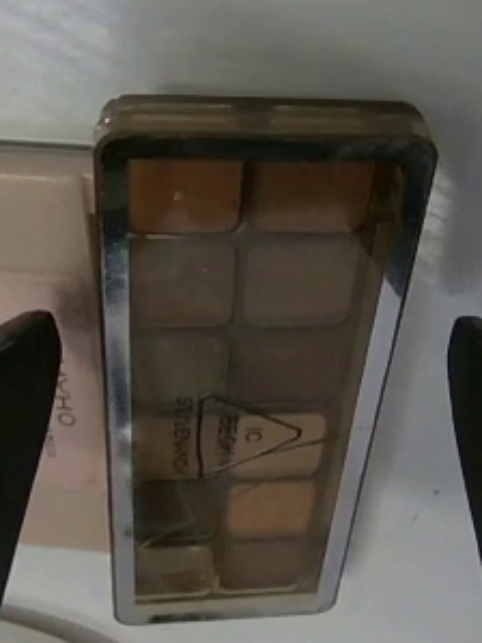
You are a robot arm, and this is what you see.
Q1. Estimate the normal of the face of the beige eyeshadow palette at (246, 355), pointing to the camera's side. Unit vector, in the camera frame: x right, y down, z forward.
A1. (0.00, 0.66, -0.75)

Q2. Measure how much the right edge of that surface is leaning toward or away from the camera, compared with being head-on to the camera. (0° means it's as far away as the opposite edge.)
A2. 1° away from the camera

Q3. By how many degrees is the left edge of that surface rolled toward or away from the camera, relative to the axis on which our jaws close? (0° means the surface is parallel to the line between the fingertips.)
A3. 3° toward the camera

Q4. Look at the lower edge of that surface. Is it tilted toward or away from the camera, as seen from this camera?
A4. away from the camera

